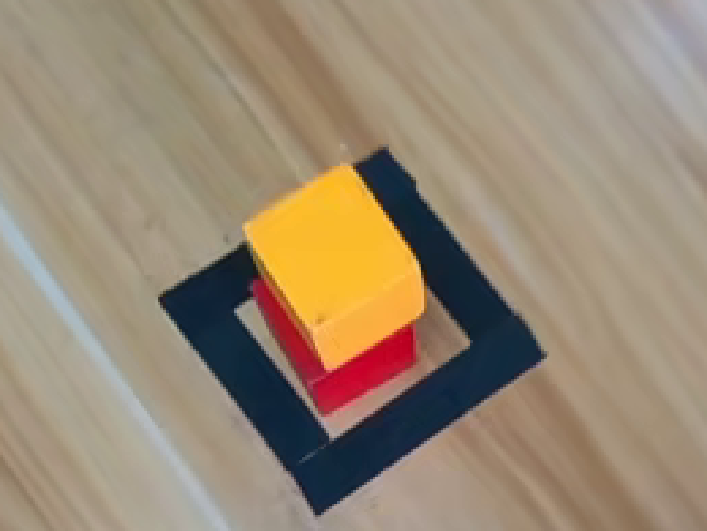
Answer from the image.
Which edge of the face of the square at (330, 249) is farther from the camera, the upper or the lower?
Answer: The upper edge.
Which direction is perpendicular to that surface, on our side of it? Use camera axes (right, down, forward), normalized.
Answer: [-0.08, -0.38, -0.92]
